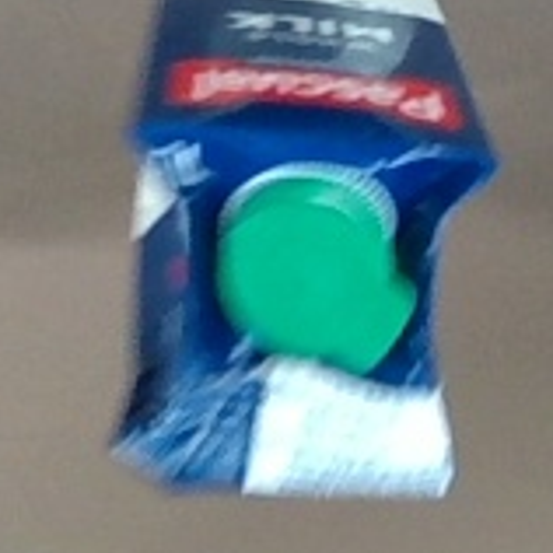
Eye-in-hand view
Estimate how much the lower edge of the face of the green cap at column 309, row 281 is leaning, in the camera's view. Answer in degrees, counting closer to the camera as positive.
-17
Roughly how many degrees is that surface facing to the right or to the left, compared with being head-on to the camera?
7° right
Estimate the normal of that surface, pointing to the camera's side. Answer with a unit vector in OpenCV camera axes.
(0.09, 0.28, -0.96)
